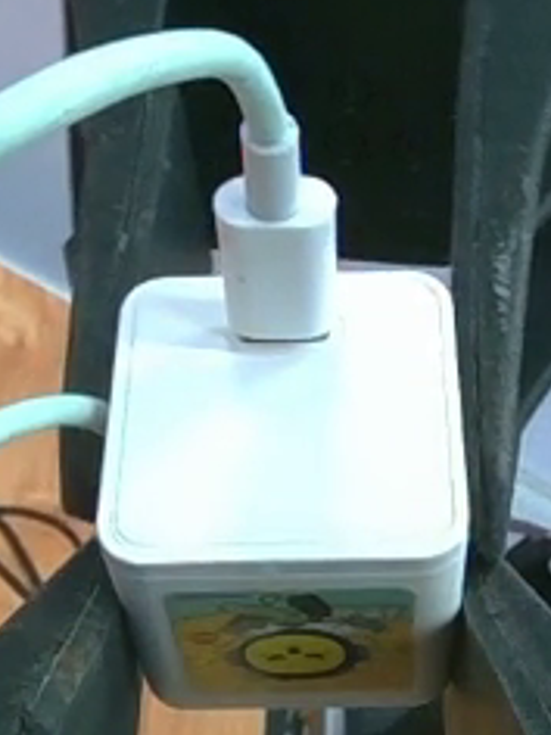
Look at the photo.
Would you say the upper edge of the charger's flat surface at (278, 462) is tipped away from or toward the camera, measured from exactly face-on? Away from the camera
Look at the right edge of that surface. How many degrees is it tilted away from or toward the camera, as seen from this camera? 3° toward the camera
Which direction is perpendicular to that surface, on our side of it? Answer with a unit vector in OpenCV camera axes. (-0.05, -0.59, -0.81)
